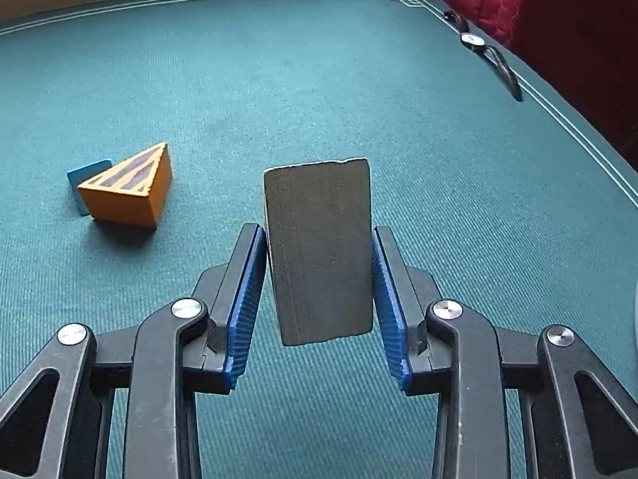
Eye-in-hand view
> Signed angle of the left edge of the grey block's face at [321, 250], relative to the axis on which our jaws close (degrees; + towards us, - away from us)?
9
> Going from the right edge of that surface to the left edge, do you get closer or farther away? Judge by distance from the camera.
closer
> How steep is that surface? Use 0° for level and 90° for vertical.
54 degrees
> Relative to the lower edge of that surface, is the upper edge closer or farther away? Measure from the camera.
closer
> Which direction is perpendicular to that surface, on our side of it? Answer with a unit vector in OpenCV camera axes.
(0.18, 0.36, -0.91)
